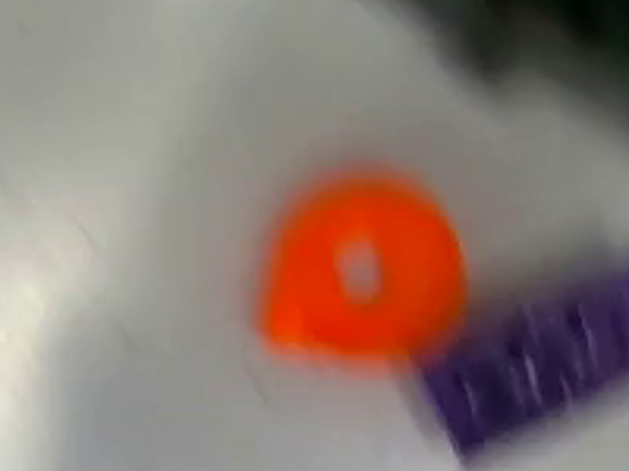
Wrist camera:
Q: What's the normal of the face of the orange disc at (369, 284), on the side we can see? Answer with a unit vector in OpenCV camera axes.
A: x=0.10, y=-0.04, z=-0.99
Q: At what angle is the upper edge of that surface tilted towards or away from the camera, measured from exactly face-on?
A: 0 deg
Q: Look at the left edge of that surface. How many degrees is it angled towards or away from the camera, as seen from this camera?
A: towards by 8 deg
